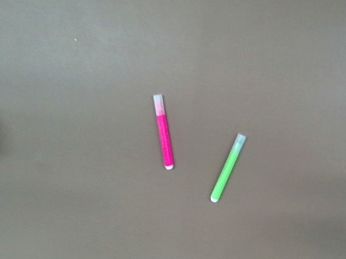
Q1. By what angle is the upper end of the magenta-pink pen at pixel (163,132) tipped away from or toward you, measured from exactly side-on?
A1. toward by 2°

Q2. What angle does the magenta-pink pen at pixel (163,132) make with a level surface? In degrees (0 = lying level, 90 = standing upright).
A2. 2°

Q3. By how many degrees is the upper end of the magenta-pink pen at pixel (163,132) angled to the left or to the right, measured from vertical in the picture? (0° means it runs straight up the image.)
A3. left by 10°

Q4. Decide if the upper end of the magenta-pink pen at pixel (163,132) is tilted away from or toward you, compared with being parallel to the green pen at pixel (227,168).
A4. away

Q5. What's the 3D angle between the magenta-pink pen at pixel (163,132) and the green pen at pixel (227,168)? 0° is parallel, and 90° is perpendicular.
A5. 32°

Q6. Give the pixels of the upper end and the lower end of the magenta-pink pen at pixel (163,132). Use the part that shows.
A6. (157,94) and (170,169)

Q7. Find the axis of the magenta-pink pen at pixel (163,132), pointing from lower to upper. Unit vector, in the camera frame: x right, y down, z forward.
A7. [-0.16, -0.99, -0.03]

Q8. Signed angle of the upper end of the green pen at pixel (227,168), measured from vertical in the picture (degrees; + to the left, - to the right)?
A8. -24

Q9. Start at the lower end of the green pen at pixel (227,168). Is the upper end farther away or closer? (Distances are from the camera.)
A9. closer

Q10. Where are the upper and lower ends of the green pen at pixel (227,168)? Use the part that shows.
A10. (242,134) and (212,201)

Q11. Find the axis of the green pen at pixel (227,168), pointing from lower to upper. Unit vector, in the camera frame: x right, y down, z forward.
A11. [0.36, -0.91, -0.19]

